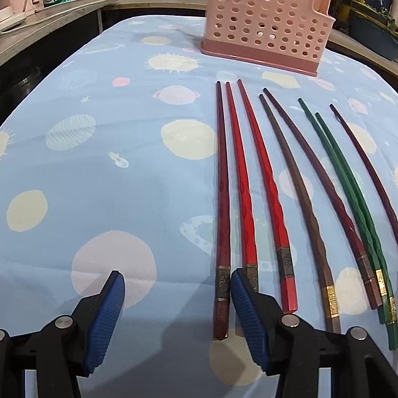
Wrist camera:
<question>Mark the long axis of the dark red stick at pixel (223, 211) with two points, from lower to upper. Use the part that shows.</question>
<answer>(219, 340) and (218, 82)</answer>
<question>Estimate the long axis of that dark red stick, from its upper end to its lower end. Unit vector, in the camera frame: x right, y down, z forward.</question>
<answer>x=-0.05, y=0.82, z=-0.57</answer>
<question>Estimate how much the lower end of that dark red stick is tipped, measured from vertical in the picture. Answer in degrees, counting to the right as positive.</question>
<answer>0</answer>
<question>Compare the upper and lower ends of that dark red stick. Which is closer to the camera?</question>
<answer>lower</answer>
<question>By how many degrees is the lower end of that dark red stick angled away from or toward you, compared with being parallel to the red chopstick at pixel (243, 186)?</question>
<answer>0 deg</answer>
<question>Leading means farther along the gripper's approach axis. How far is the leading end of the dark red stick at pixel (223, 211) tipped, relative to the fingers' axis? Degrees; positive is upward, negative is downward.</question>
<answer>43</answer>
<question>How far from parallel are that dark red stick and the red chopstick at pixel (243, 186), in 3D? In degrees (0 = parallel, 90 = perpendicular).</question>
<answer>2 deg</answer>
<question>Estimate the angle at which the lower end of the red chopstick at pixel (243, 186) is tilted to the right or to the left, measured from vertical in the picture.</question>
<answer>right by 6 deg</answer>
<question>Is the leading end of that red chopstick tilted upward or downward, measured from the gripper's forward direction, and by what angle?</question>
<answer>up by 43 deg</answer>
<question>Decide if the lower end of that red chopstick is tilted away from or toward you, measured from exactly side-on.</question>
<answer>toward</answer>
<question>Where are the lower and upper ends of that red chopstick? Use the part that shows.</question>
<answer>(250, 291) and (227, 82)</answer>
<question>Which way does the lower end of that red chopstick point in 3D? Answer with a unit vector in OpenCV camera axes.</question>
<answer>x=-0.02, y=0.83, z=-0.56</answer>
